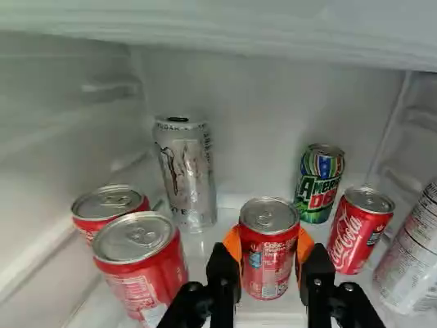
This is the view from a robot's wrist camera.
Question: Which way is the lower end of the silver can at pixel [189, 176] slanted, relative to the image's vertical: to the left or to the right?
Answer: right

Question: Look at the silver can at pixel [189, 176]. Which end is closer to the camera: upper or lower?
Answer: upper

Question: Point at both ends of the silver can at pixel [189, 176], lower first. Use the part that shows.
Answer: [199, 232] and [179, 115]

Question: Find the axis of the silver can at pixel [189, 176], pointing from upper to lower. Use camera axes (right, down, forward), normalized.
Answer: x=0.05, y=0.93, z=0.37

